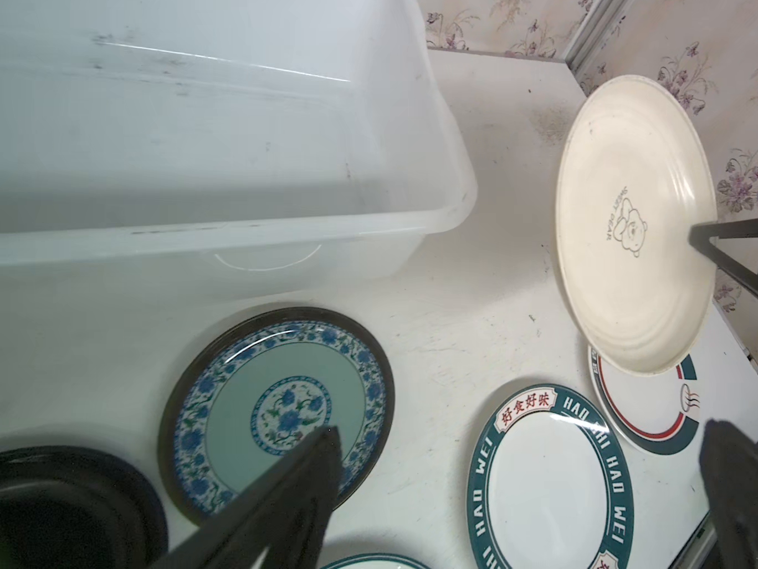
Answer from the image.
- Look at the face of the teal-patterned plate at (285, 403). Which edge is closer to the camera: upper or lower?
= Lower.
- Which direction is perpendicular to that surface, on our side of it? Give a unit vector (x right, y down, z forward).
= x=0.14, y=-0.37, z=-0.92
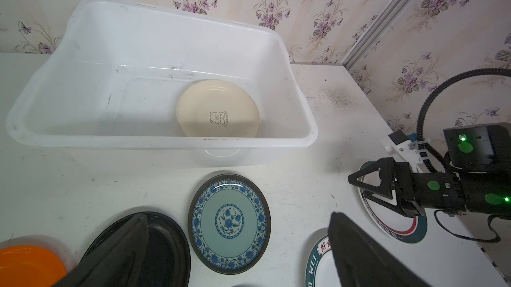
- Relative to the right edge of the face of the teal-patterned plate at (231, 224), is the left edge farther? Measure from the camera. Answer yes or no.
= No.
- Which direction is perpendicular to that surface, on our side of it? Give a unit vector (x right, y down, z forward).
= x=0.30, y=-0.46, z=-0.84
